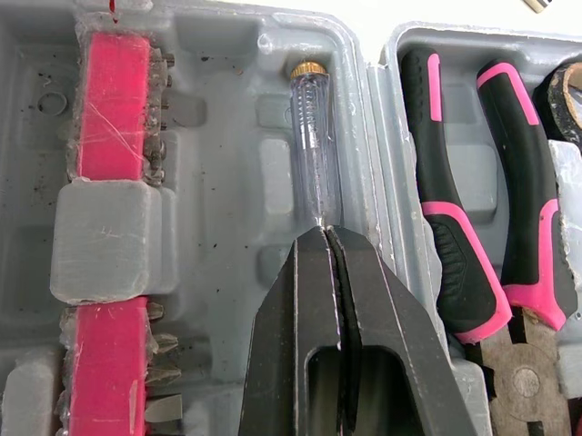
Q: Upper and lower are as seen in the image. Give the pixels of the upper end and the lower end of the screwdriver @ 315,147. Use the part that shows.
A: 308,61 and 321,226
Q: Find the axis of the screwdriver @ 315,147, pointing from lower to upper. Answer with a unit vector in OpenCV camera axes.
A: [-0.06, -0.98, 0.16]
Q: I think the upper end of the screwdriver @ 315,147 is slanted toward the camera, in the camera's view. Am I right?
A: no
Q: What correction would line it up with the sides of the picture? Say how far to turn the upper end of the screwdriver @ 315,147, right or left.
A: turn it 4° right
